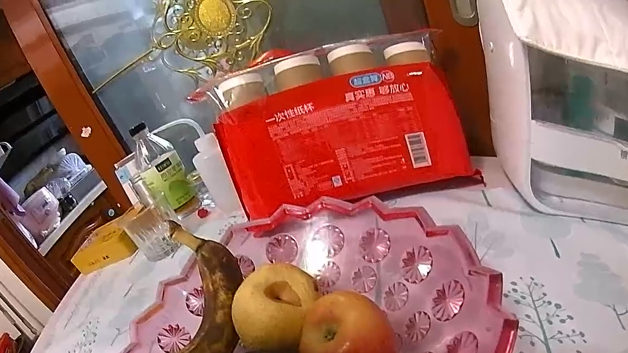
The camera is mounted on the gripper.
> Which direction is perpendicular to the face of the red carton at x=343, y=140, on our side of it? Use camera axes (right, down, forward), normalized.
x=-0.03, y=0.04, z=-1.00
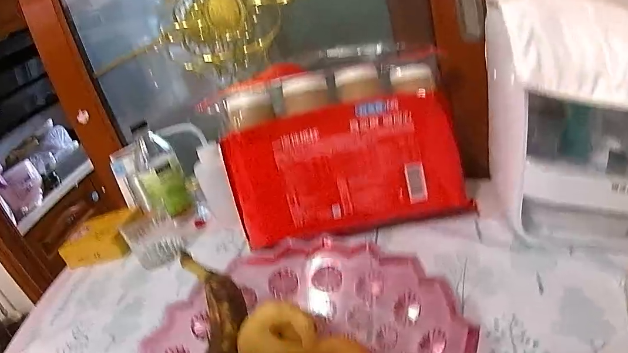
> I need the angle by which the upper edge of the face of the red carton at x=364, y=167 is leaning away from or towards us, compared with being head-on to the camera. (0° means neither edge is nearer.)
3° towards
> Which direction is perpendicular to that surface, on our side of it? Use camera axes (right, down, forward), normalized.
x=0.00, y=0.07, z=-1.00
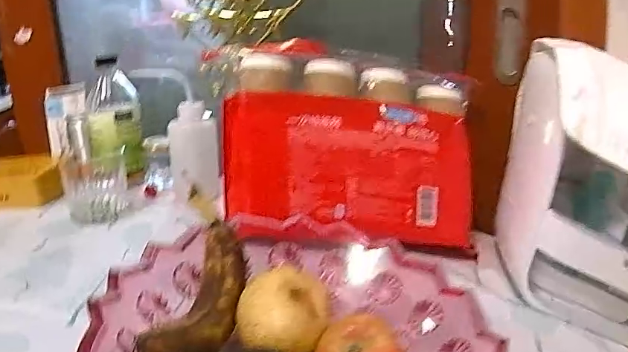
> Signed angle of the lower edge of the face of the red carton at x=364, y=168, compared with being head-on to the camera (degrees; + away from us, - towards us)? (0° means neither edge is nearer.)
-2
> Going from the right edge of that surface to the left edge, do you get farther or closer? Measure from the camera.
closer
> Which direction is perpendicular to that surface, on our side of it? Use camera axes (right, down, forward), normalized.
x=0.18, y=-0.01, z=-0.98
